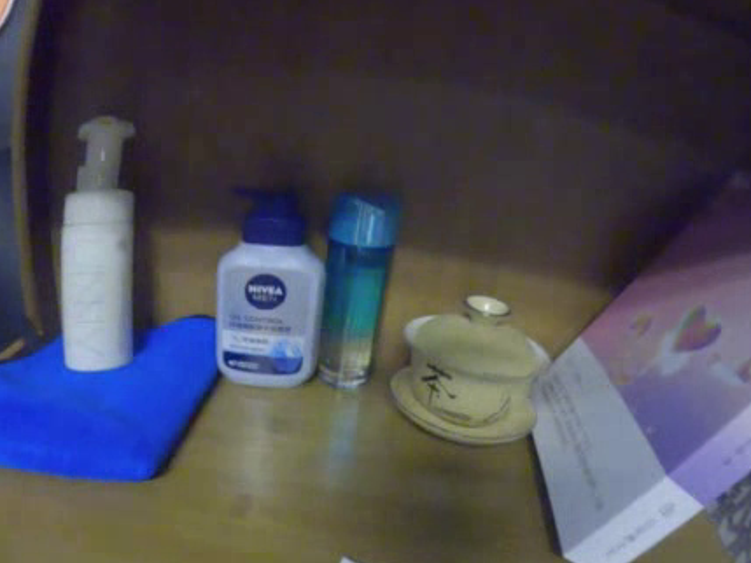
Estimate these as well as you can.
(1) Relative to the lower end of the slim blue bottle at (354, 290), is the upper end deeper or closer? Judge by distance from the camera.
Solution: closer
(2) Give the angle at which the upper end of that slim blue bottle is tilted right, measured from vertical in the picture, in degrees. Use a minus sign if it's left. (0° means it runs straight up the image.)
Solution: 8
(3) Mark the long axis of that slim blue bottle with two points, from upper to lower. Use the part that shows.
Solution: (367, 194) and (341, 387)
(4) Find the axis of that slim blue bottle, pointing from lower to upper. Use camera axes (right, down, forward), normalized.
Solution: (0.13, -0.94, -0.31)
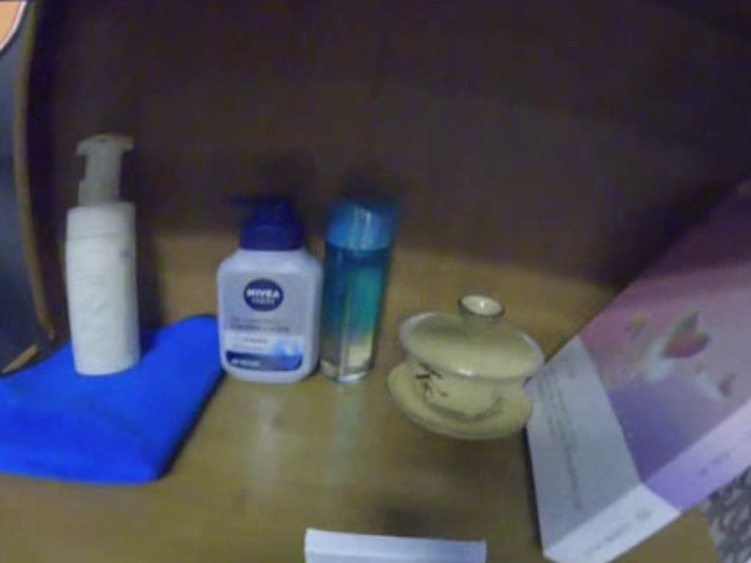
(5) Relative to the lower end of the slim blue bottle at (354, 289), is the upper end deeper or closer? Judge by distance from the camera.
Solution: closer
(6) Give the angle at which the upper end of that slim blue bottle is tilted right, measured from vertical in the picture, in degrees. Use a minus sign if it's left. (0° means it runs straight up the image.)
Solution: 5
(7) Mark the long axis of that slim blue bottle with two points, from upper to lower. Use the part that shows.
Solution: (362, 197) and (347, 383)
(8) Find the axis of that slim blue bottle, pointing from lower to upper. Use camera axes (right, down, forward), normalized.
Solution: (0.08, -0.92, -0.38)
